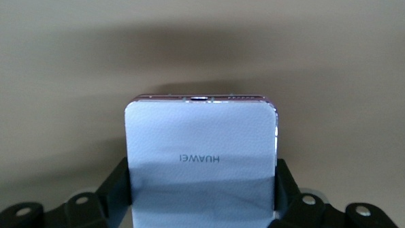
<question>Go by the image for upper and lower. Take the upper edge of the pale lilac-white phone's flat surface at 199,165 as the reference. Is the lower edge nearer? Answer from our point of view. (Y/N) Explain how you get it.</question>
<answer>Normal (right, down, forward): x=-0.10, y=0.31, z=-0.95
Result: N</answer>
